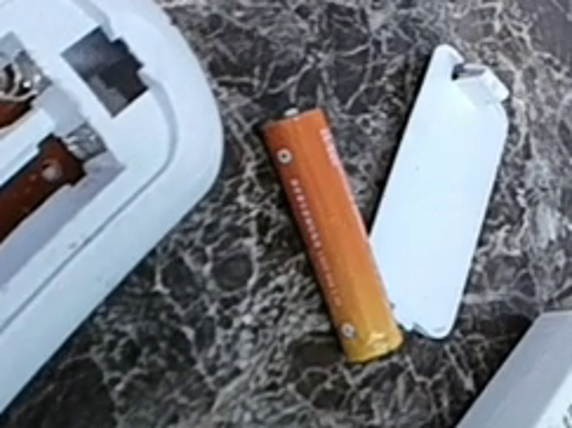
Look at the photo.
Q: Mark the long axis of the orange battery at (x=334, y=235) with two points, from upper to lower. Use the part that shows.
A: (x=288, y=114) and (x=377, y=358)
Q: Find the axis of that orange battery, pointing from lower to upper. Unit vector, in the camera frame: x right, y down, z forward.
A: x=-0.35, y=-0.93, z=-0.10
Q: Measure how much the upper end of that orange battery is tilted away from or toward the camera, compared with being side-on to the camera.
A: toward the camera by 8°
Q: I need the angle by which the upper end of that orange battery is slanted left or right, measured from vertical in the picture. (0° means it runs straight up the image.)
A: left by 20°
